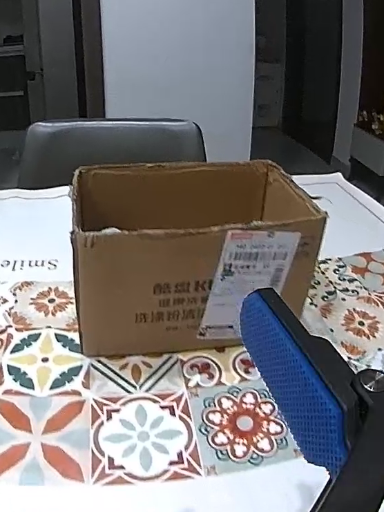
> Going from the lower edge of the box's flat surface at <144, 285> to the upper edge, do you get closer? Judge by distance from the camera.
Yes
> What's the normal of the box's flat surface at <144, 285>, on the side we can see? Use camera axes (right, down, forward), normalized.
(0.21, 0.56, -0.80)
